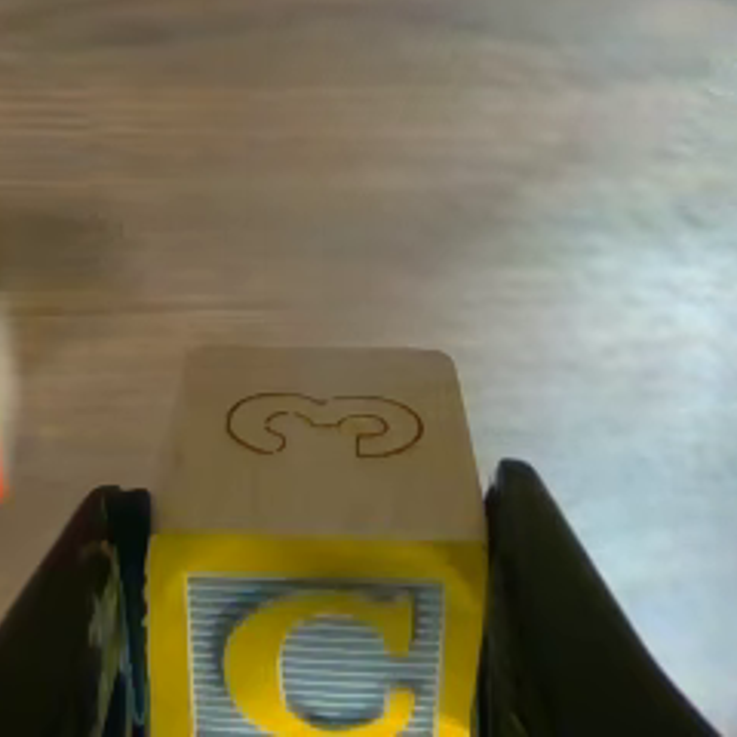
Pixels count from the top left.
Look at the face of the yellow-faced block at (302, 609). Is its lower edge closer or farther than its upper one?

farther

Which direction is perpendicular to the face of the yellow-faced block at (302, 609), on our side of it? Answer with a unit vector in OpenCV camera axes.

[0.04, 0.54, -0.84]

